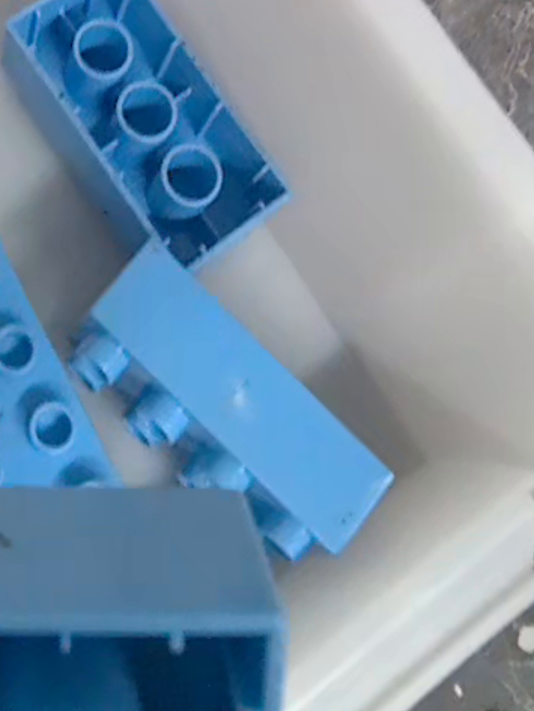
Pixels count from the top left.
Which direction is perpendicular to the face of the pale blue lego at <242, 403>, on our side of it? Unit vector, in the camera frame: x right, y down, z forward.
x=0.33, y=-0.14, z=-0.93
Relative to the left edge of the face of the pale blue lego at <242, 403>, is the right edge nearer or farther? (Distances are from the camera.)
farther
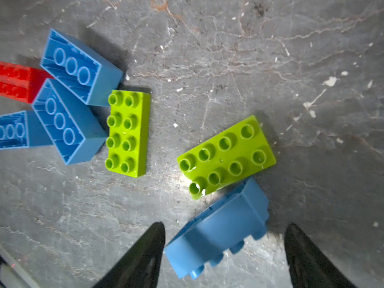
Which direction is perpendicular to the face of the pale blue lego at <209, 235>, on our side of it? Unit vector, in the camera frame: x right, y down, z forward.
x=-0.47, y=0.08, z=-0.88
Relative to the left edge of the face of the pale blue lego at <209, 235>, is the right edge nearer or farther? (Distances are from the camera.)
nearer
